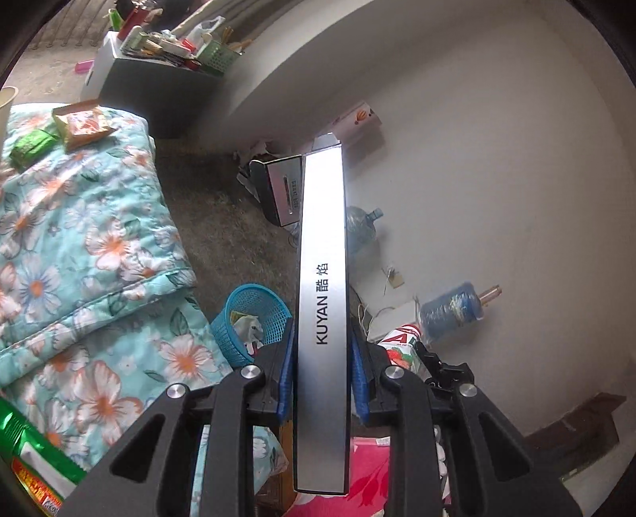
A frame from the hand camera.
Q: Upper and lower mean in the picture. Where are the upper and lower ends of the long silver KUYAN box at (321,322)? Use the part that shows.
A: (321,144) and (320,496)
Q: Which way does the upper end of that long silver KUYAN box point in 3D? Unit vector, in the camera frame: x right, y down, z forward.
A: x=0.01, y=-0.87, z=0.49
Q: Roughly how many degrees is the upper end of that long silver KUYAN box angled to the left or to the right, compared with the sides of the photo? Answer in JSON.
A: {"direction": "none", "degrees": 0}
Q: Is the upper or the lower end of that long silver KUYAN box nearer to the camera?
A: lower
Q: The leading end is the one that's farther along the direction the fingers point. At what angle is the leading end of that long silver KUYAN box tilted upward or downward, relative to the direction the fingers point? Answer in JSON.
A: {"direction": "up", "degrees": 47}
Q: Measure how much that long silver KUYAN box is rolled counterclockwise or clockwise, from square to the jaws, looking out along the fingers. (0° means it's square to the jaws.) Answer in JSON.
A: {"direction": "none", "degrees": 0}
